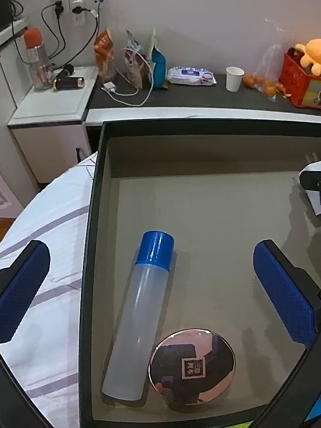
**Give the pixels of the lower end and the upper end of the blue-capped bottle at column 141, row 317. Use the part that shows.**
column 119, row 399 and column 160, row 231

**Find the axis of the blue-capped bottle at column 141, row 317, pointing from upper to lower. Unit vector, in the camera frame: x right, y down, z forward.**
x=-0.19, y=0.86, z=-0.47

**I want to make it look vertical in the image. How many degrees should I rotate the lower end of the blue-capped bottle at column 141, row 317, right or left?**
Turn it right by 14 degrees

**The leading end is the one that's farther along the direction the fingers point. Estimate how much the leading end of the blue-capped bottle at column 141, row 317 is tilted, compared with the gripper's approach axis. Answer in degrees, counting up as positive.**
37

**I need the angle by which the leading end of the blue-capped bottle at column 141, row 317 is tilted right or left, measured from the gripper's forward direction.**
Right by 15 degrees

